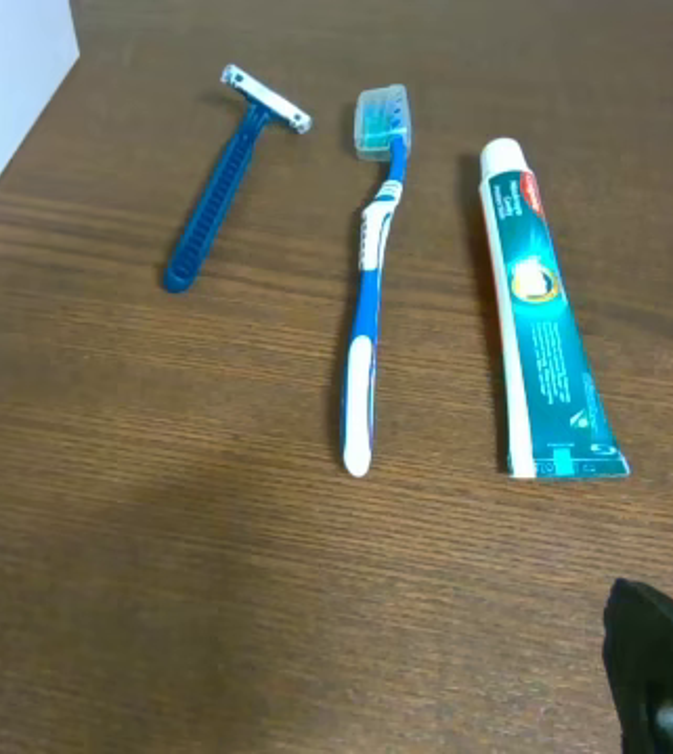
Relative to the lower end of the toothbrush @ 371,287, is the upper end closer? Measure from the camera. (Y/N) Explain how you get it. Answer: Ends: upper 393,84; lower 349,475
Axis, lower to upper (right, down, forward): x=0.11, y=-0.82, z=0.57
Result: N
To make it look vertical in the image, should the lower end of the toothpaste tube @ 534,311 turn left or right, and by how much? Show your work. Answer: Ends: lower 572,482; upper 494,140
Result: Turn it 13° left.
